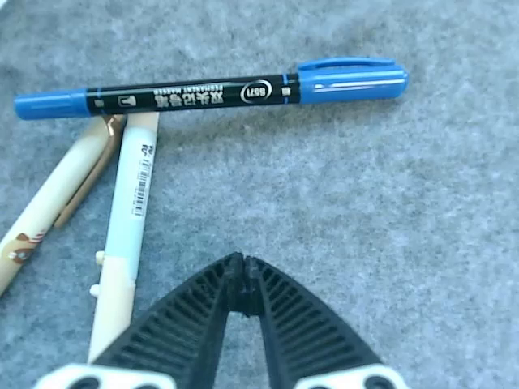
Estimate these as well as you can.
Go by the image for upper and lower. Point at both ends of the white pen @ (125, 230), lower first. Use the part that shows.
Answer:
(102, 362) and (146, 110)
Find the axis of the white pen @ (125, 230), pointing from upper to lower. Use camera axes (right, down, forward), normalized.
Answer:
x=-0.12, y=0.98, z=-0.14
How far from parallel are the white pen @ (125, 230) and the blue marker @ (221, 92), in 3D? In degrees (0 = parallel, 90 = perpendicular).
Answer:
77°
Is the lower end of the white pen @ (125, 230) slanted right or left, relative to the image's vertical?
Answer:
left
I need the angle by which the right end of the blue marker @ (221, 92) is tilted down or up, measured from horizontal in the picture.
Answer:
up by 5°
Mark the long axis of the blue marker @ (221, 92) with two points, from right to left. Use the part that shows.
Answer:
(407, 75) and (16, 110)
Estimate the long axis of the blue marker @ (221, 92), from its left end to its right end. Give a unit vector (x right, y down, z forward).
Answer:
x=0.99, y=-0.10, z=0.02
